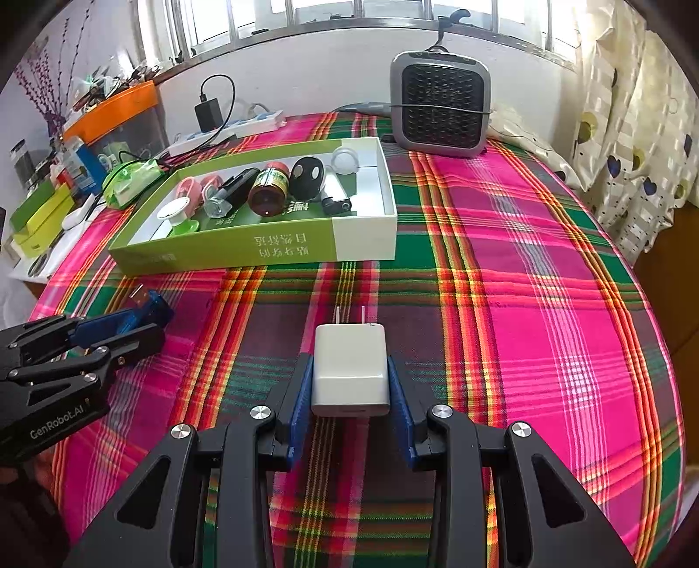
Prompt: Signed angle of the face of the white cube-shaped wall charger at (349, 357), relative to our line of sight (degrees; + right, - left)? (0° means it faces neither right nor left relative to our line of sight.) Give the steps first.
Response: Normal (right, down, forward): x=-0.02, y=-0.70, z=-0.71
Result: -1

